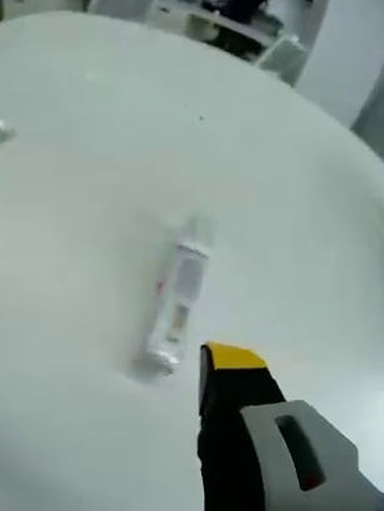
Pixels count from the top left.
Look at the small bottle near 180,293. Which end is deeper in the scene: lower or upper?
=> upper
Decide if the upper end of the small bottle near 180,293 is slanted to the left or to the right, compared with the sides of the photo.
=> right
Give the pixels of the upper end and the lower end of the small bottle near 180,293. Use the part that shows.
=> 198,217 and 155,367
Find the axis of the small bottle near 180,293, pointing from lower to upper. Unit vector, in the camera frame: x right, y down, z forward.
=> (0.18, -0.80, 0.57)
